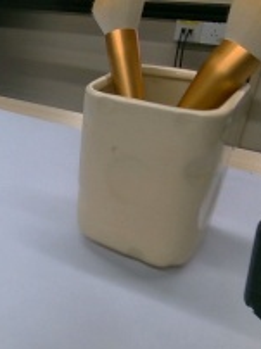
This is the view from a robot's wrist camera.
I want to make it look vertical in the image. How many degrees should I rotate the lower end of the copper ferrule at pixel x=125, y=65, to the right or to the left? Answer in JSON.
{"turn": "left", "degrees": 9}
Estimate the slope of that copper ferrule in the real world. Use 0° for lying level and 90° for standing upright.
58°.
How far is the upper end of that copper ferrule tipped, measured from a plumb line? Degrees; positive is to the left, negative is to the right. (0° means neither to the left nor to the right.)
17
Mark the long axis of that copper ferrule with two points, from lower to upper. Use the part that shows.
x=131, y=100 and x=120, y=28
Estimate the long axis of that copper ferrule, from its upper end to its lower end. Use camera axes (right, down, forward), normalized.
x=0.15, y=0.99, z=0.01
